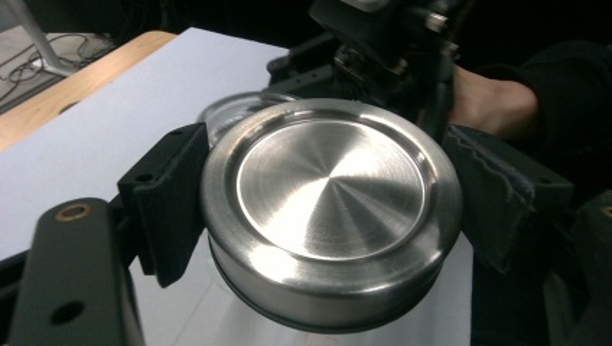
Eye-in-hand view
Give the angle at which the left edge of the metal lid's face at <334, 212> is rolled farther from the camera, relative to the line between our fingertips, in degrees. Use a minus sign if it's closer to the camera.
1
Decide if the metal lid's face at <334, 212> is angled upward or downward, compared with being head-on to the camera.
up
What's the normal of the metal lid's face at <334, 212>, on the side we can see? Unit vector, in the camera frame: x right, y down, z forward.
(-0.01, -0.66, -0.75)
